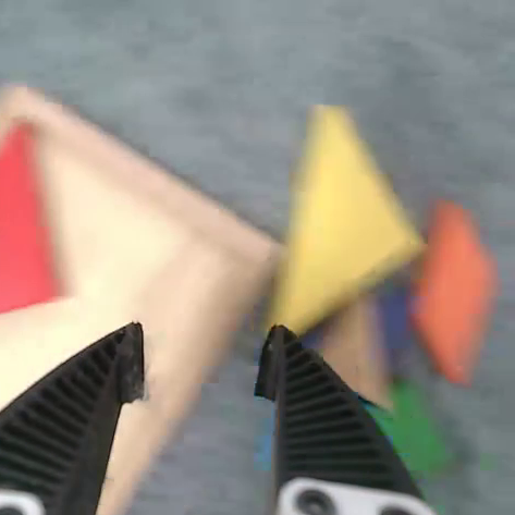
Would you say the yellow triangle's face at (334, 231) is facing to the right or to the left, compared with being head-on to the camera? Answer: right
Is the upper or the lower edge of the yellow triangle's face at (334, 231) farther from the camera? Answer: upper
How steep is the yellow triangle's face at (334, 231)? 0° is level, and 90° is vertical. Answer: 5 deg
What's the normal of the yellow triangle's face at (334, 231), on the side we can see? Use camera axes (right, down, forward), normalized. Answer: [0.18, -0.09, -0.98]
